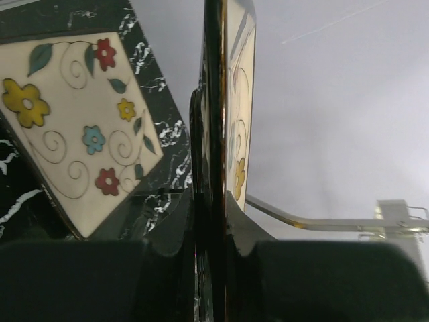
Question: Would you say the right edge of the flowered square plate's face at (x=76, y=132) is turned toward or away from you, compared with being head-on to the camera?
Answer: away from me

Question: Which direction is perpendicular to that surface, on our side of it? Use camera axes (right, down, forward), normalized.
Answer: [0.92, -0.10, -0.38]

